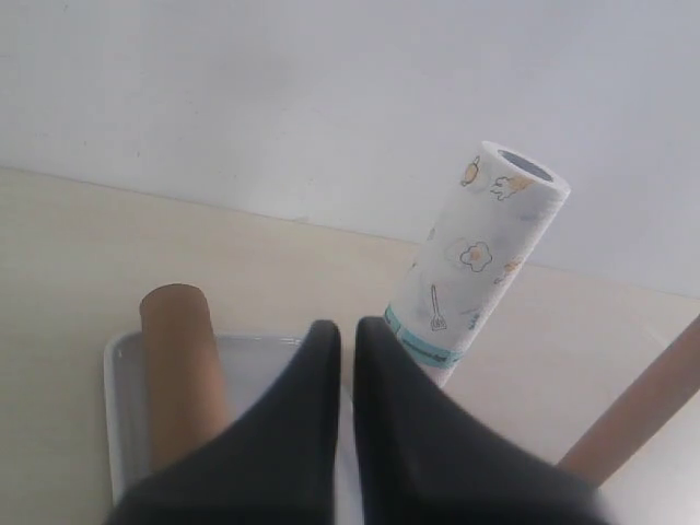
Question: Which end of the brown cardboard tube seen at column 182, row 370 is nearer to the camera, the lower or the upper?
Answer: Lower.

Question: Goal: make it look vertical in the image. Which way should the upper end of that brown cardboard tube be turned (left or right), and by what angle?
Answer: Turn it 7° right.

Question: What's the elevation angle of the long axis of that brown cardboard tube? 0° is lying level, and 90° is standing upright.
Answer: 6°.

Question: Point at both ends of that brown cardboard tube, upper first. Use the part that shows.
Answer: column 172, row 284 and column 193, row 463

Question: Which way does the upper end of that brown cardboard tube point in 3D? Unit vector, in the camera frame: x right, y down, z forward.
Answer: [-0.31, -0.69, 0.66]

